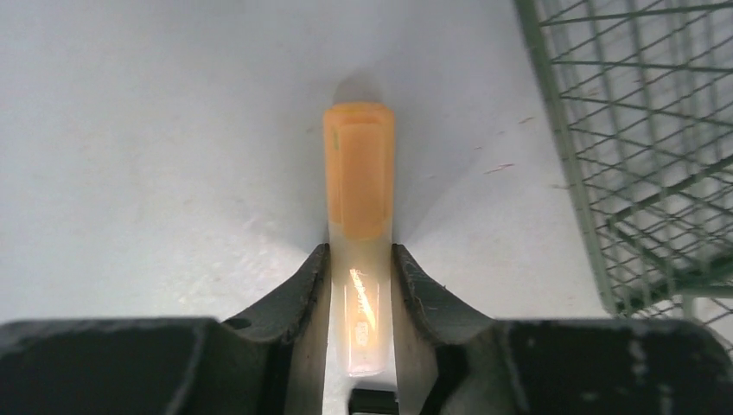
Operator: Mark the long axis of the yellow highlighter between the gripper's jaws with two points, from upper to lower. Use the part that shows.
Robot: [358, 102] and [365, 375]
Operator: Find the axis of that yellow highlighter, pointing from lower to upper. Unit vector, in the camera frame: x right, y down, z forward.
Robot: [-0.02, -0.91, -0.42]
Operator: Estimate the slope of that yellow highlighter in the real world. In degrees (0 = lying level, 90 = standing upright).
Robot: 0°
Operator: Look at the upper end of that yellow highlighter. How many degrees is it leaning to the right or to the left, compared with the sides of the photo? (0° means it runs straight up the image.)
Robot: left by 2°
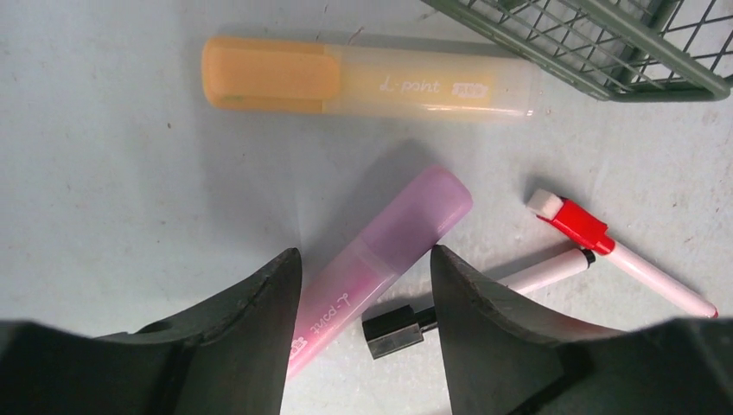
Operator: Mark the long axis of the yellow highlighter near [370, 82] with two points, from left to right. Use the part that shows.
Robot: [202, 72] and [536, 94]
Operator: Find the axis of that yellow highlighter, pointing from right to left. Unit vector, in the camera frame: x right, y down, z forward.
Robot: [-0.99, -0.01, -0.17]
